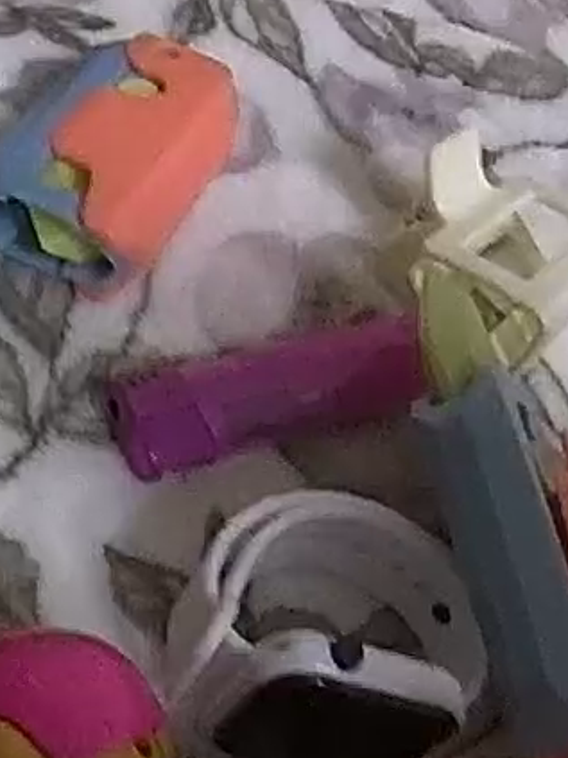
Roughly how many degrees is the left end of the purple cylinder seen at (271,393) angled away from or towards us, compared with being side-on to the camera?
33 deg towards us

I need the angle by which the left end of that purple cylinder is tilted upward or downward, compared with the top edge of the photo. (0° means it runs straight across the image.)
15 deg downward

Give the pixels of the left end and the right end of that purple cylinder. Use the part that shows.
(113,438) and (429,351)

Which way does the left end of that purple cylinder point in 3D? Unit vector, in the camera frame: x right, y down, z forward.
x=-0.81, y=0.23, z=-0.55

